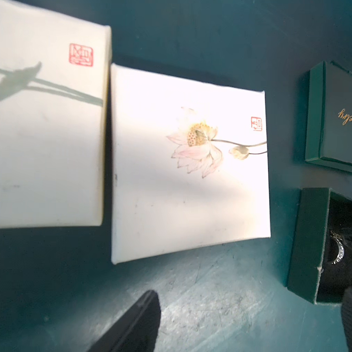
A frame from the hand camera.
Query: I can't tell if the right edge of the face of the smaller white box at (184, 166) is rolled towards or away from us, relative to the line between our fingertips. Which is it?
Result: away
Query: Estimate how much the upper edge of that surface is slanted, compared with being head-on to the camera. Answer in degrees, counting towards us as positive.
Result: -4
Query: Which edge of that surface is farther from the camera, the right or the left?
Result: right
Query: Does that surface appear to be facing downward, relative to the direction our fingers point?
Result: no
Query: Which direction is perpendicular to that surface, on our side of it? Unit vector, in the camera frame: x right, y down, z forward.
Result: (0.22, -0.03, -0.98)
